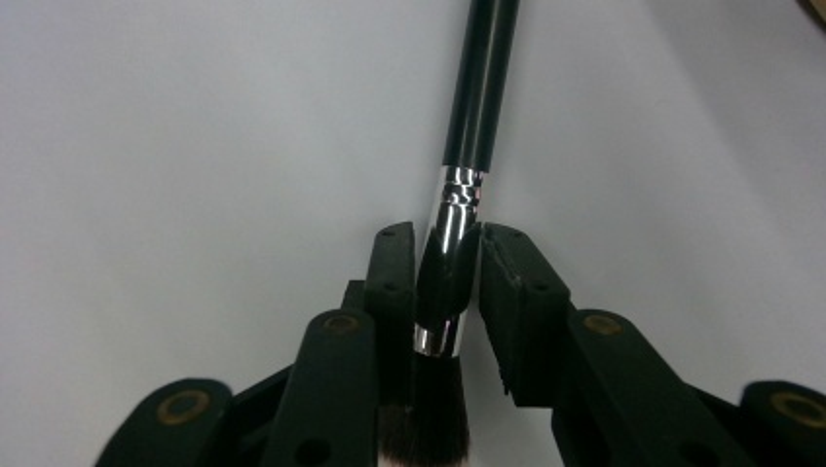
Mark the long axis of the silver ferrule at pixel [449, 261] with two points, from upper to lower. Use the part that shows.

[463, 168] and [434, 356]

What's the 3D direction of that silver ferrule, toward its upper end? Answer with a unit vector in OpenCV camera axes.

[0.15, -0.99, -0.04]

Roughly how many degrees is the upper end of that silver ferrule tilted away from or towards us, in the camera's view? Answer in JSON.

{"direction": "towards", "degrees": 5}

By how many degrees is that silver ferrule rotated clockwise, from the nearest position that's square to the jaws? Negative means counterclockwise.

8

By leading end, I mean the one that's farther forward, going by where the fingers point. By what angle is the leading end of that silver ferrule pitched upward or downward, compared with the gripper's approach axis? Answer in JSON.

{"direction": "up", "degrees": 74}

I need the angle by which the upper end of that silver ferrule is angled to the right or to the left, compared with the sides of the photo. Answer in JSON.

{"direction": "right", "degrees": 9}

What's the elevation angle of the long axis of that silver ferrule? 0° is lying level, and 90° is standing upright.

2 degrees.

